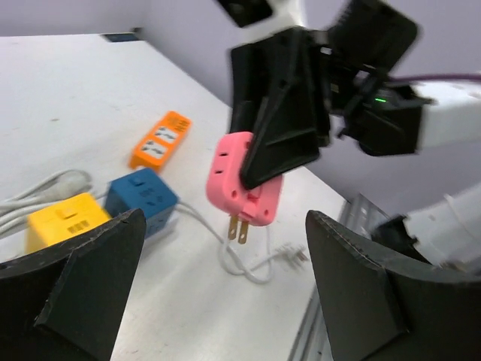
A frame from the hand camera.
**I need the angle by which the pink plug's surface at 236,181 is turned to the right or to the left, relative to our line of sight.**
48° to the right.

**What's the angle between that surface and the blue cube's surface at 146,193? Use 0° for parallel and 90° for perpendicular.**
40°.

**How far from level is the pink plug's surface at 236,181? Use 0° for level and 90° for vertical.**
41°.

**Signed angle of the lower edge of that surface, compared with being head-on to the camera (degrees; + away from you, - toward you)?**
0

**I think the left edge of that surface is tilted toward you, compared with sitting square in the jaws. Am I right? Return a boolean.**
True

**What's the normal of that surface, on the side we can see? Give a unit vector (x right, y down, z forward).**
[0.76, -0.01, -0.65]

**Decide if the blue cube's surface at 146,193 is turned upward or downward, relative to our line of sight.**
Upward.

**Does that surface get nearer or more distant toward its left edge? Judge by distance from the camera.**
Nearer.

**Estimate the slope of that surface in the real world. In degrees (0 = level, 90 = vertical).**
1°.

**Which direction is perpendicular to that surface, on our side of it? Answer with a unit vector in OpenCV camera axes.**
[0.47, -0.63, -0.62]

